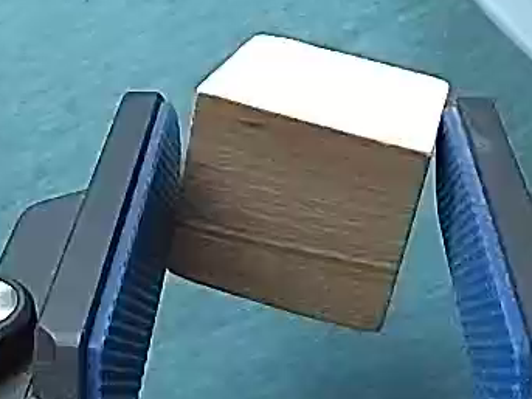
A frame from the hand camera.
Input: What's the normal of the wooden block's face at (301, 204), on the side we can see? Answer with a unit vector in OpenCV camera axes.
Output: (-0.40, 0.32, -0.86)
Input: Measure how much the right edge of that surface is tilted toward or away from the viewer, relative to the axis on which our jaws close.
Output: Toward the viewer by 23 deg.
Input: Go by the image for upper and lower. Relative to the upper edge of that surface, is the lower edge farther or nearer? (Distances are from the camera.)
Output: Farther.
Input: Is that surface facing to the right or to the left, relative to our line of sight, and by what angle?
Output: To the left by 23 deg.
